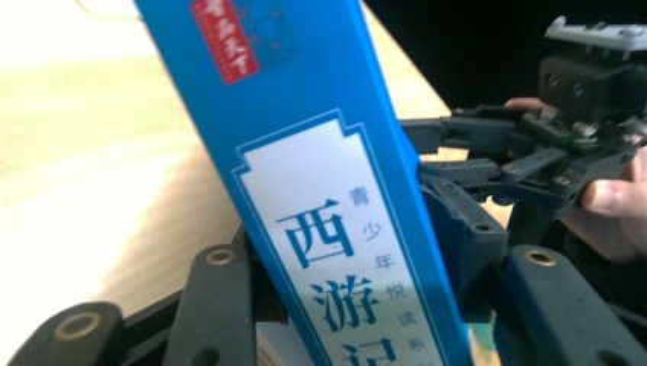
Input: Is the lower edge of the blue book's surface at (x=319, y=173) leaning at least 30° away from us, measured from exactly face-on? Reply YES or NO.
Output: NO
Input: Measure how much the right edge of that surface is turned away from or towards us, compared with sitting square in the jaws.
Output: 5° towards.
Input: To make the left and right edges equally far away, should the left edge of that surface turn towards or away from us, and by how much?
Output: Turn it 6° towards us.
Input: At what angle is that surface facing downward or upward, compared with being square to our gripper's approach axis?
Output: 2° down.
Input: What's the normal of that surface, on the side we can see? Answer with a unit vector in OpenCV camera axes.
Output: [-0.08, 0.34, -0.94]
